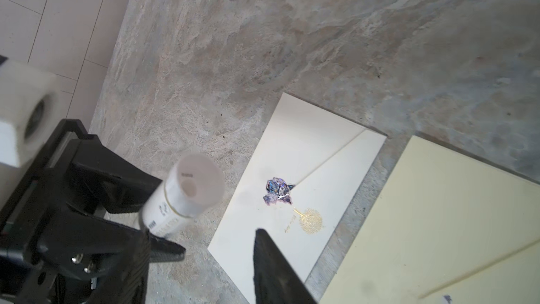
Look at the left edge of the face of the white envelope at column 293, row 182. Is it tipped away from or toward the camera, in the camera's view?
Away.

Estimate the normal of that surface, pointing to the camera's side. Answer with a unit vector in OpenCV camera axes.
x=-0.42, y=-0.06, z=-0.90

